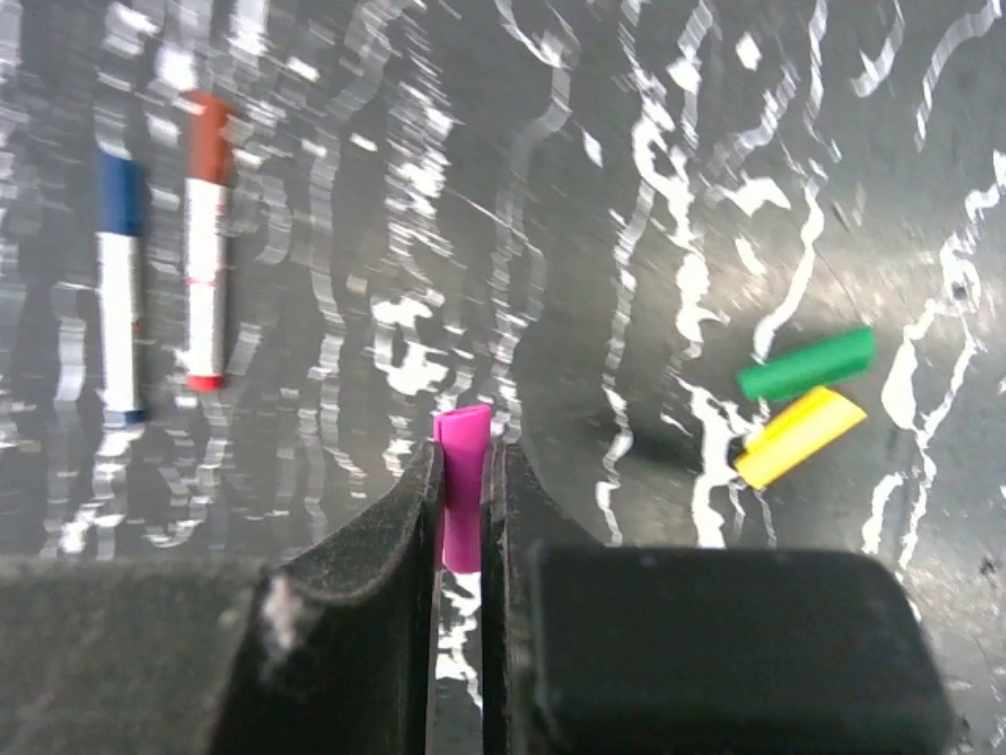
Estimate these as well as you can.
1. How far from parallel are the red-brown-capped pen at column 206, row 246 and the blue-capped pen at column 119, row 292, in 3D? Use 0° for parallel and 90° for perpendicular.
2 degrees.
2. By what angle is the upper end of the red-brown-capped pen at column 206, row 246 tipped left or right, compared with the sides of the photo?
1 degree right.
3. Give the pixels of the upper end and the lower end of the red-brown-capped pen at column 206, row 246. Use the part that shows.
column 210, row 93 and column 203, row 389
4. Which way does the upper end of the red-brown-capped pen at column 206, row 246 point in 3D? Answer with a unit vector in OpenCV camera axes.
[0.07, -0.99, -0.11]
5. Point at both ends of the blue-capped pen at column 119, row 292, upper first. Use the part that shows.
column 119, row 153 and column 120, row 425
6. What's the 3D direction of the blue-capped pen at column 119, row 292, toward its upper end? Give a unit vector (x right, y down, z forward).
[0.09, -0.99, -0.14]
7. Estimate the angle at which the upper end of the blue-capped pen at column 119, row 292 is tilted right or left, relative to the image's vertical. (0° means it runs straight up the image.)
0 degrees.
